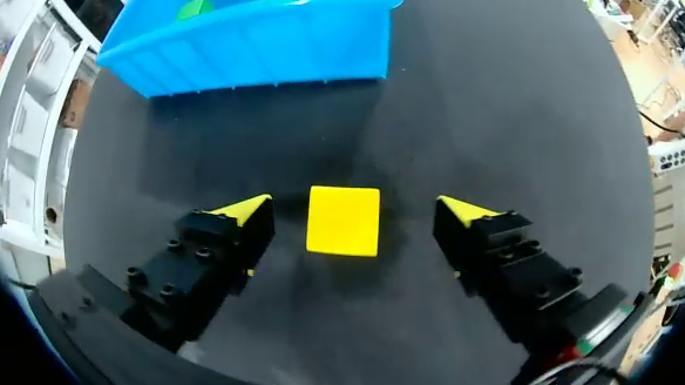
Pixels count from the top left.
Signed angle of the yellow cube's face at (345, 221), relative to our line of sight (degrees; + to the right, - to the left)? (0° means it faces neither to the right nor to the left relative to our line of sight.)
-6

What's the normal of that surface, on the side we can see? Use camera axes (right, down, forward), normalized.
(-0.11, -0.14, -0.98)

